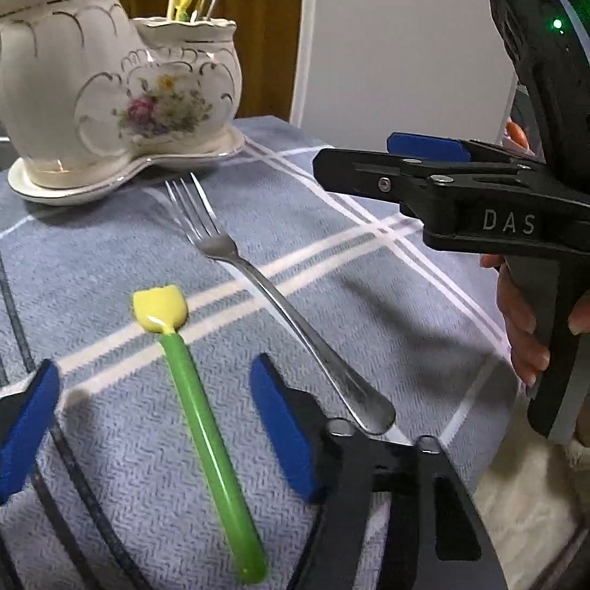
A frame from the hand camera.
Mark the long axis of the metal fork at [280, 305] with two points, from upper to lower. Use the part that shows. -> [161, 187] and [387, 430]
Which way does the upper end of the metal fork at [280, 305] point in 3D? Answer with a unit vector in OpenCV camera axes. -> x=-0.66, y=-0.65, z=0.37
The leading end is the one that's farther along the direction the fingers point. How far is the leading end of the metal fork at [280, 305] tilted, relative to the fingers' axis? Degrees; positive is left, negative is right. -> 30
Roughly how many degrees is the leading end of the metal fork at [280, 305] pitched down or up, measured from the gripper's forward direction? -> 29 degrees up
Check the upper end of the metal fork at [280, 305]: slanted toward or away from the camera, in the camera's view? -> away
